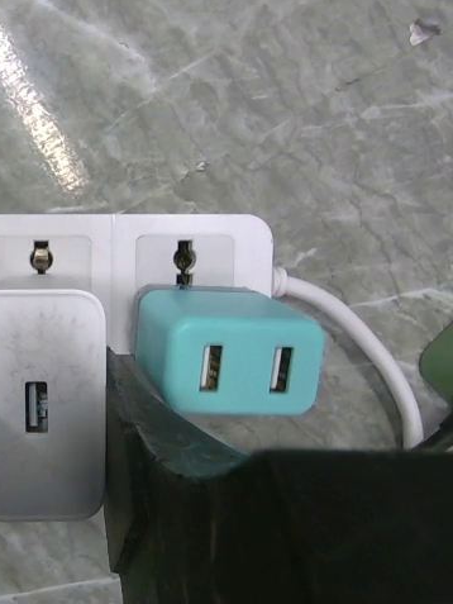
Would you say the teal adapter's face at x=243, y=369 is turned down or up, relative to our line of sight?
down

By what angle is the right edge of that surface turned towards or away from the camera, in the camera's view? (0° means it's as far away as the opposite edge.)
away by 22°

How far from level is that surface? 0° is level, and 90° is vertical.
4°

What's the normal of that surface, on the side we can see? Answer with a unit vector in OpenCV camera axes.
x=0.34, y=0.16, z=-0.93

